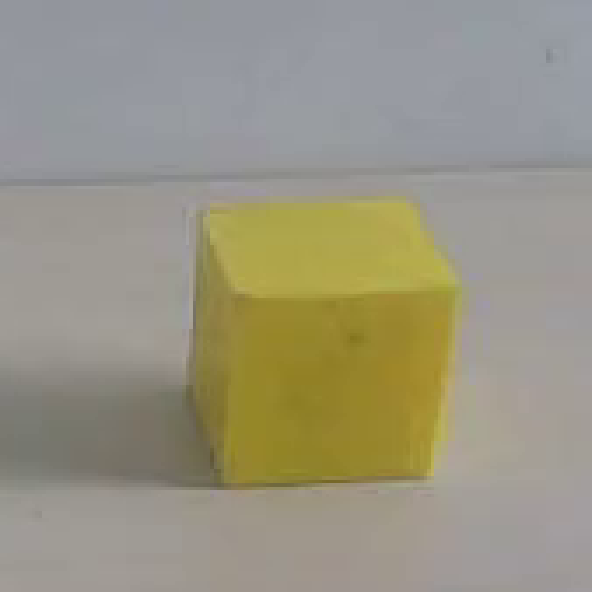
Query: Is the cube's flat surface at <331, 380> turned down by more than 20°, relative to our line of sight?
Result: yes
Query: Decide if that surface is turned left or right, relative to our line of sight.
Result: right
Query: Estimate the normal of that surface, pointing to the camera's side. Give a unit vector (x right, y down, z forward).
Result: [0.16, 0.47, -0.87]
